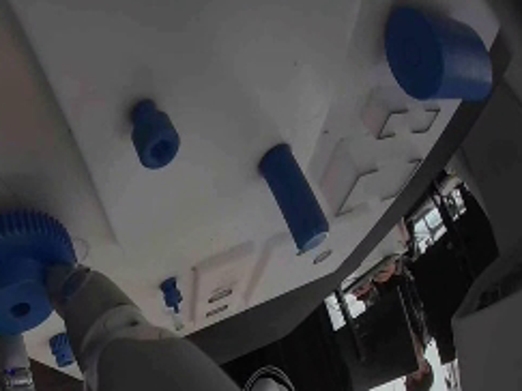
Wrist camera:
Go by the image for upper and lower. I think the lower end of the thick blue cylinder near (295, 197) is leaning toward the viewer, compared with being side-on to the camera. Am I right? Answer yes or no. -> yes
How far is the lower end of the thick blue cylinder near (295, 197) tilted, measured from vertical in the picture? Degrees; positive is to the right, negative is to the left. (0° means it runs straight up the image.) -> 26
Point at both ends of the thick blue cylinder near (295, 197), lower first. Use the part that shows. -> (317, 245) and (270, 151)
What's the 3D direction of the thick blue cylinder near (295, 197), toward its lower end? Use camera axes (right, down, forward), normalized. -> (0.47, 0.78, -0.41)
